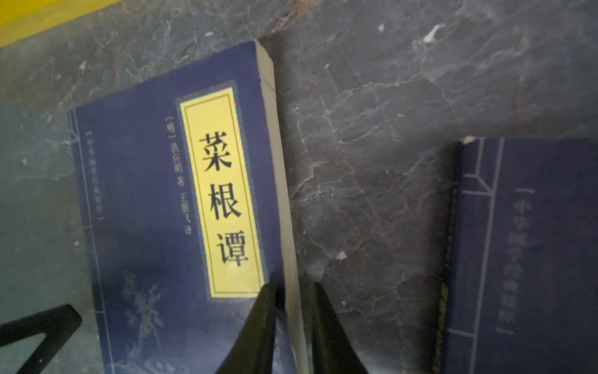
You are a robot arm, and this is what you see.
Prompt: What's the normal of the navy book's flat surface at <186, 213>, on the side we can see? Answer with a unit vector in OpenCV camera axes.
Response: [-0.26, 0.10, -0.96]

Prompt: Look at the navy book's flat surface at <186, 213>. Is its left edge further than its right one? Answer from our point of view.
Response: yes

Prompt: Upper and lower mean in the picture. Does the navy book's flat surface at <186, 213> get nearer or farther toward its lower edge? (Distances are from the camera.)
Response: farther

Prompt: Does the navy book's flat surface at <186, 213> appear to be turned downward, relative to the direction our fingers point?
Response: no

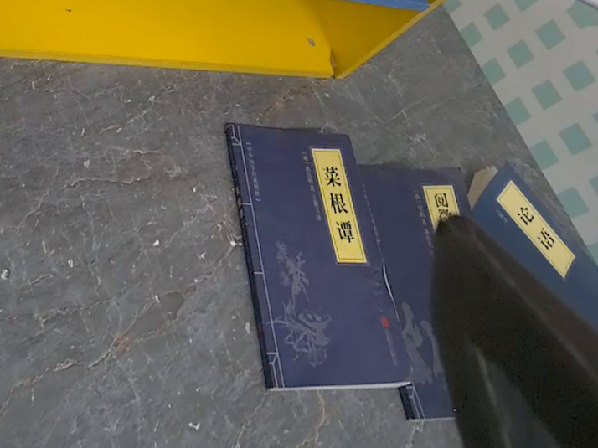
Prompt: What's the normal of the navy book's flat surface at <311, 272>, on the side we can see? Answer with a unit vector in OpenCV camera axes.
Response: [0.57, -0.31, -0.77]

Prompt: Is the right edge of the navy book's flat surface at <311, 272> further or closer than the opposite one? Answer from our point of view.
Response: further

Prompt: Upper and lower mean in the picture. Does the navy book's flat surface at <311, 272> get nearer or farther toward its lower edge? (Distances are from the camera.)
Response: nearer

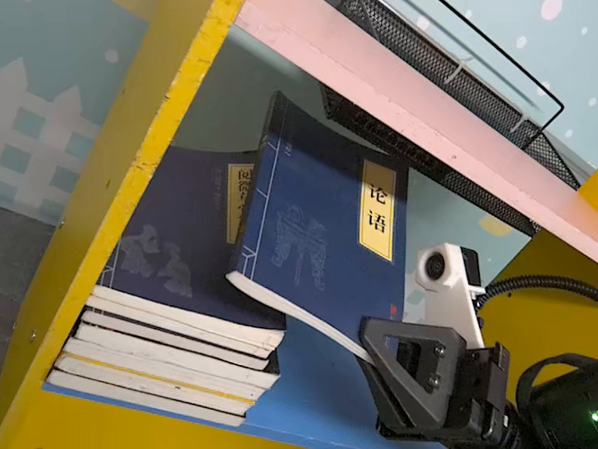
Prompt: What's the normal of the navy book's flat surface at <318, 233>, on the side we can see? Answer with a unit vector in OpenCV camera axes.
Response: [0.56, -0.52, -0.64]

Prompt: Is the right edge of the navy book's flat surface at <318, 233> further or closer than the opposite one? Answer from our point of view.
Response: further

